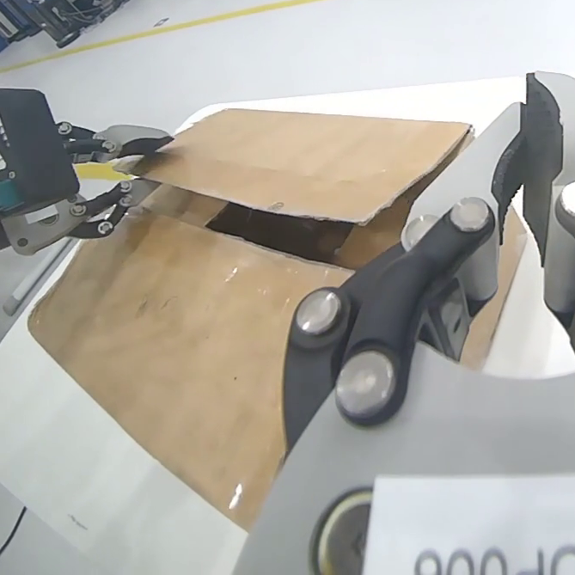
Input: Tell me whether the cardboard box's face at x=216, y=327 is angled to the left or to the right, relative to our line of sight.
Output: Left.
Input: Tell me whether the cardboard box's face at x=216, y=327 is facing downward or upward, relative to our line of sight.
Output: Up.
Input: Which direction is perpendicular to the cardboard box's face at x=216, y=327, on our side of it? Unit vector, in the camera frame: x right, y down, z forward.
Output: x=-0.63, y=-0.41, z=-0.65
